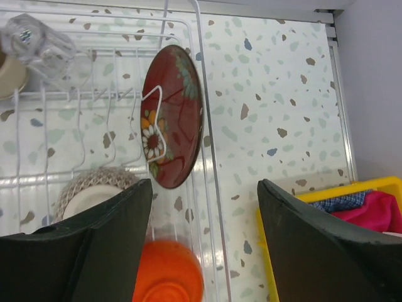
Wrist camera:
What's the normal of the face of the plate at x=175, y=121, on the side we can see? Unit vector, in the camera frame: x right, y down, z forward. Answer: (-0.84, 0.03, -0.54)
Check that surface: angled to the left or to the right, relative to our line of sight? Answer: To the left
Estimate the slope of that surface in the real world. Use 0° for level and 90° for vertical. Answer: 72°
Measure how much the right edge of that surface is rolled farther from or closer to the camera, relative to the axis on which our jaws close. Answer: Closer to the camera by 56°
